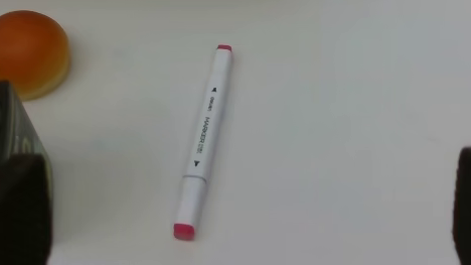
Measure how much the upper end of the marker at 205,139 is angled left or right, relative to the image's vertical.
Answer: Right by 13 degrees.
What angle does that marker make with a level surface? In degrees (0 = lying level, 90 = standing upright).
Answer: 3 degrees.
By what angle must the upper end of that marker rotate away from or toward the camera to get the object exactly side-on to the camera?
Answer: Turn it toward the camera by 34 degrees.
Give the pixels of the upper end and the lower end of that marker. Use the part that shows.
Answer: 228,45 and 182,239
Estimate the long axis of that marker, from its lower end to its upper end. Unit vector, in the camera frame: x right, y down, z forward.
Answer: (0.16, -0.81, 0.56)
